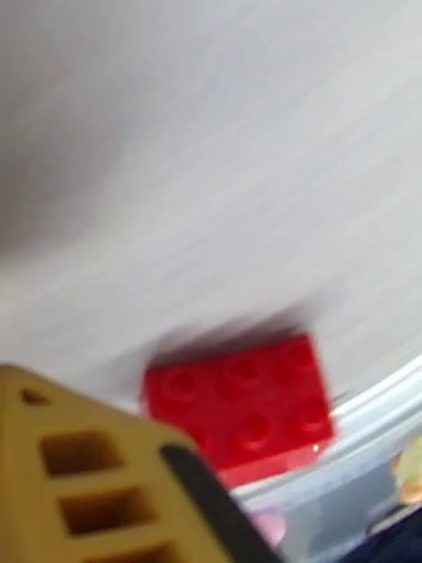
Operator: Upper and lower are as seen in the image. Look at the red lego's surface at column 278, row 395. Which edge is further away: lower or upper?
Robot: Upper
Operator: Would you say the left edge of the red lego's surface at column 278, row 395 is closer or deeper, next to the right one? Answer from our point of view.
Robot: Closer
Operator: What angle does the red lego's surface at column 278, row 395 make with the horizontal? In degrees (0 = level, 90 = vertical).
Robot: 85 deg
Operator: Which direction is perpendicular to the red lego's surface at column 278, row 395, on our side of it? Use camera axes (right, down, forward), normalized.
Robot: x=0.38, y=-0.57, z=-0.73
